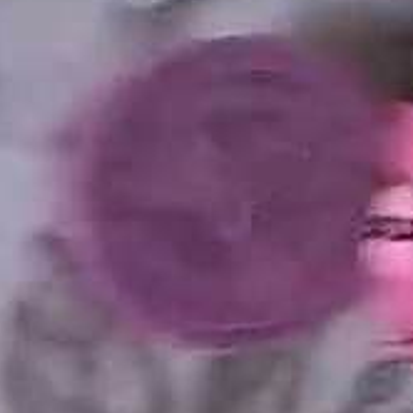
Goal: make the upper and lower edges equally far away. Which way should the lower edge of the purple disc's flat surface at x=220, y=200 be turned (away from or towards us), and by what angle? turn it towards us by 3 degrees
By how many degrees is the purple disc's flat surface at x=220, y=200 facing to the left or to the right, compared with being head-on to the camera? right by 13 degrees
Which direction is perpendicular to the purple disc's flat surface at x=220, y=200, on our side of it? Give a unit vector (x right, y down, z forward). [0.21, 0.05, -0.98]
